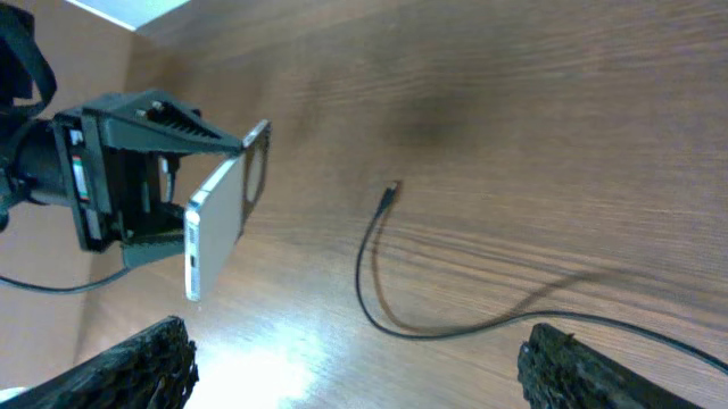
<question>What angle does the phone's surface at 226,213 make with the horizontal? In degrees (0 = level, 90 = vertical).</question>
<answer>50 degrees</answer>
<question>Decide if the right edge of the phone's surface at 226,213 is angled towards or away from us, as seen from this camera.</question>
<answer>away</answer>
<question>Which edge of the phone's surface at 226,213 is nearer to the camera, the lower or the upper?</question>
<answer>upper</answer>
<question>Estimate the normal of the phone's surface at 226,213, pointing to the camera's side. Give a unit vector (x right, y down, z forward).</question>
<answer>(0.99, 0.15, 0.05)</answer>
